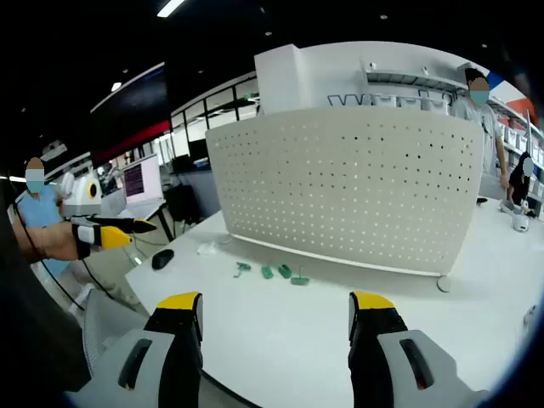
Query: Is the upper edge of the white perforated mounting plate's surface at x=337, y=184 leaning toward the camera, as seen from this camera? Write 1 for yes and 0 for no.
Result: 1
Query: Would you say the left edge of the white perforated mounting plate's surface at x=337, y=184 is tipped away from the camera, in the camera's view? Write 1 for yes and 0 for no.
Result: 1
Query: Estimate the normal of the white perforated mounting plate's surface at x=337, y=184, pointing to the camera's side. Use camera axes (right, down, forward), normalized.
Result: [-0.51, 0.40, -0.76]
